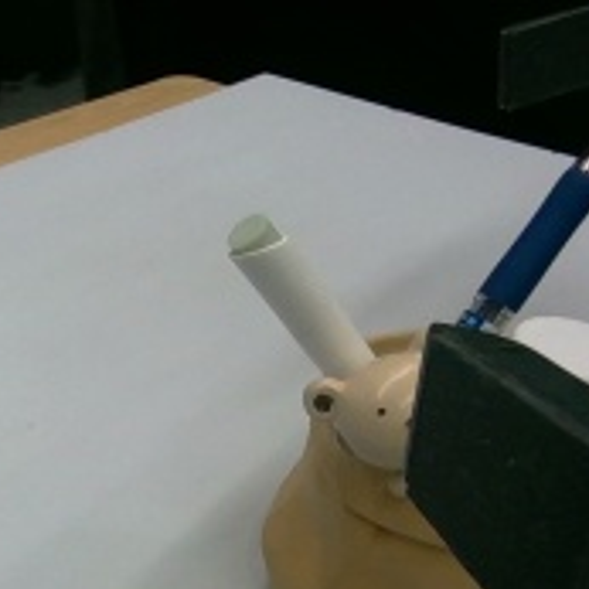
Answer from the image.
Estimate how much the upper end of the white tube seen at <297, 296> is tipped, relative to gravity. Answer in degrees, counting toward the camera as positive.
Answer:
18
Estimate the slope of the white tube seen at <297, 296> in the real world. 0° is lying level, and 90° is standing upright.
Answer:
51°
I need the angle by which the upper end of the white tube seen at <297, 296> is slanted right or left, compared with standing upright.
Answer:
Left by 36°
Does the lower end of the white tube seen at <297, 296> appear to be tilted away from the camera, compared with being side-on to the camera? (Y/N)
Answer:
Y
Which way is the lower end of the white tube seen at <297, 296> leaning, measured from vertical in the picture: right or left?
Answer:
Right
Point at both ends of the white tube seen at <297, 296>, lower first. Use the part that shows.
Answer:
<355, 371> and <240, 221>
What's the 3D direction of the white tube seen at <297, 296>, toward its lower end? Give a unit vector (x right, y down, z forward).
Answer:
[0.48, 0.63, 0.62]
